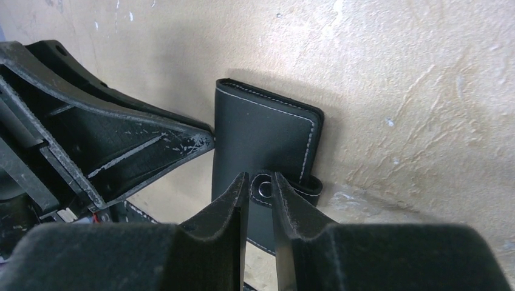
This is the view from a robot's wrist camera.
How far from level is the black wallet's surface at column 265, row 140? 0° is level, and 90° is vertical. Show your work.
Normal (right, down, forward): [-0.52, 0.29, -0.81]
Up: [-0.62, 0.31, -0.72]
Result: 8°
